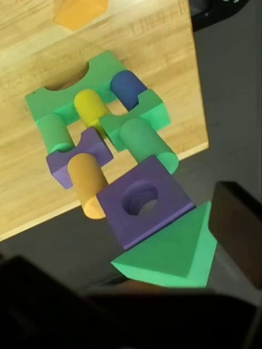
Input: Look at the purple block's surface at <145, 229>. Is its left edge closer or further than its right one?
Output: further
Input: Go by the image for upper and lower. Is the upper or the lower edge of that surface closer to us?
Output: the lower edge
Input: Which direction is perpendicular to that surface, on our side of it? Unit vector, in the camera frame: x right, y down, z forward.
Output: [-0.45, -0.50, -0.74]
